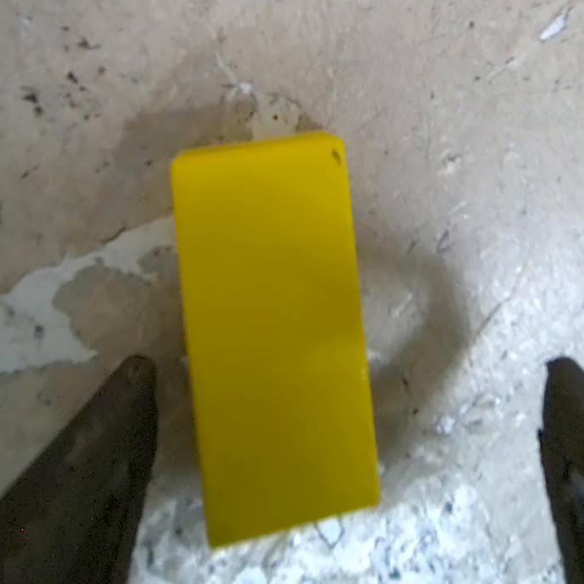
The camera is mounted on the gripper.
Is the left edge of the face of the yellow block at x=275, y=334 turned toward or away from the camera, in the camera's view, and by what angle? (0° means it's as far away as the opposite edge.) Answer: 3° toward.
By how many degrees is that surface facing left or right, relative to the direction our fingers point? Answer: 11° right.
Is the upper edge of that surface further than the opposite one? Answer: Nope.
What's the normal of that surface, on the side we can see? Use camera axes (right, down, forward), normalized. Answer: (0.08, 0.27, -0.96)
